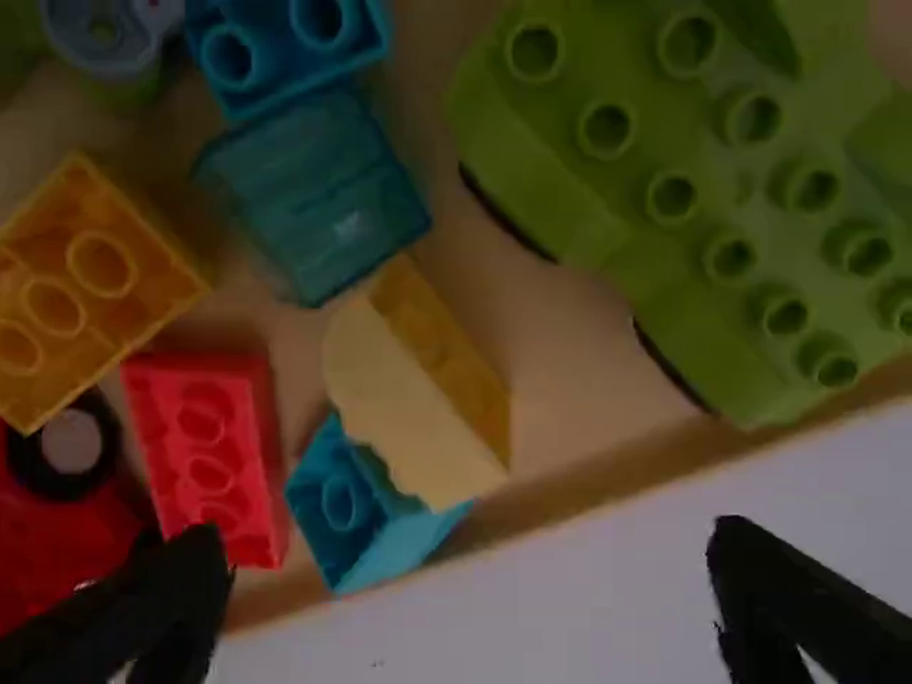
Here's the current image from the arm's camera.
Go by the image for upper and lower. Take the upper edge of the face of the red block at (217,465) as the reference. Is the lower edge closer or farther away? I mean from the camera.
farther away
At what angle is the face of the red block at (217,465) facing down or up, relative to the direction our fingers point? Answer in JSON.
{"direction": "none", "degrees": 0}
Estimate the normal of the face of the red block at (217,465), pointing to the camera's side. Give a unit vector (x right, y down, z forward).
(-0.03, 0.44, -0.90)
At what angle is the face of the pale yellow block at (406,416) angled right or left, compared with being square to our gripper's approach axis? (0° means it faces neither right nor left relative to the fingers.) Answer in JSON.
{"direction": "left", "degrees": 3}
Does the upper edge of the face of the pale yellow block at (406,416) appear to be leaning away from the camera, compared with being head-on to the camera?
no
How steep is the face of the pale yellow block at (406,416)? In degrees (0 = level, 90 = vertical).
3 deg
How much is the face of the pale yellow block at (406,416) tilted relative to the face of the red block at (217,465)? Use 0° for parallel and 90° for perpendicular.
2 deg
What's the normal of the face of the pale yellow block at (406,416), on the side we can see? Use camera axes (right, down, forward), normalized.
(-0.07, 0.43, -0.90)
